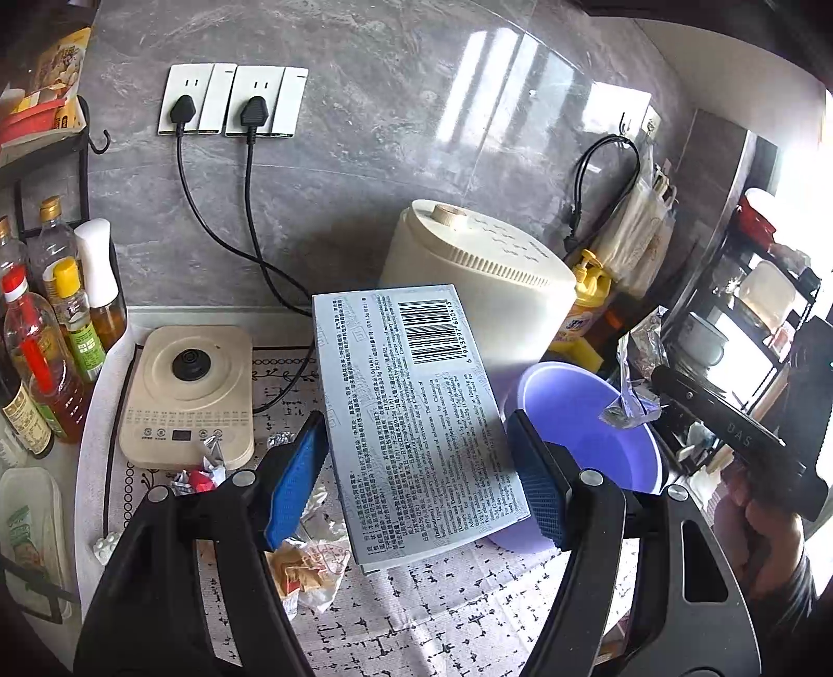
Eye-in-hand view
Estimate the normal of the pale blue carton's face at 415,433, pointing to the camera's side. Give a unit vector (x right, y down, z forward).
[0.19, -0.45, -0.87]

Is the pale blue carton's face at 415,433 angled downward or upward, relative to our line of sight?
Upward.

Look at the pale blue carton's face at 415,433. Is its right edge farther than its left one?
Yes.

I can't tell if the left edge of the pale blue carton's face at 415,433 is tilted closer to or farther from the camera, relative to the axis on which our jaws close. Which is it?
Closer to the camera.

